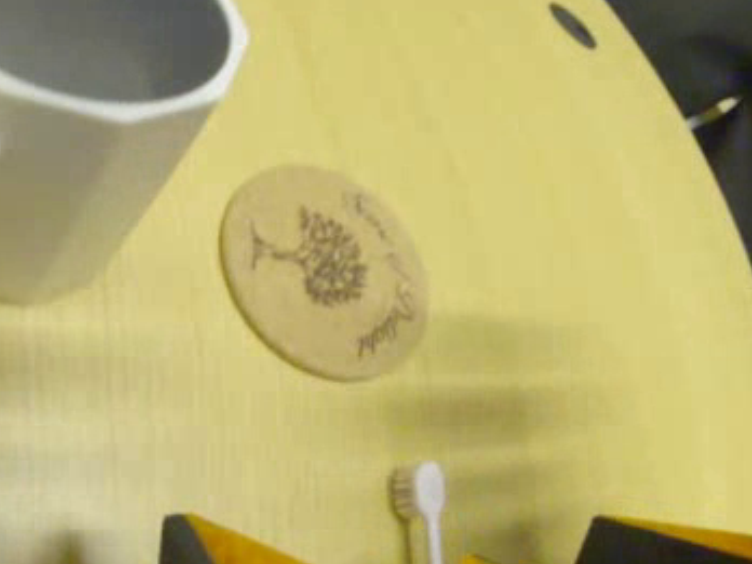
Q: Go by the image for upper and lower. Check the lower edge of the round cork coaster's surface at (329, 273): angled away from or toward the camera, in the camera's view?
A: Toward
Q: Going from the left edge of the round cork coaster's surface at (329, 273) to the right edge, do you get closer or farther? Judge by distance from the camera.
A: Farther
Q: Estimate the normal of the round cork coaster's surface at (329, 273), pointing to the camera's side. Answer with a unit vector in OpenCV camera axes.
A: [0.58, -0.42, -0.70]
